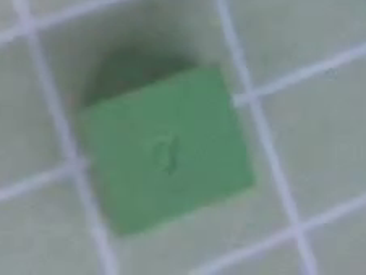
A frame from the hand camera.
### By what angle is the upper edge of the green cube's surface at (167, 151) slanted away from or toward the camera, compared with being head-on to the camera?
toward by 4 degrees

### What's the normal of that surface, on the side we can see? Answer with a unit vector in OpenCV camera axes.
[0.01, 0.05, -1.00]

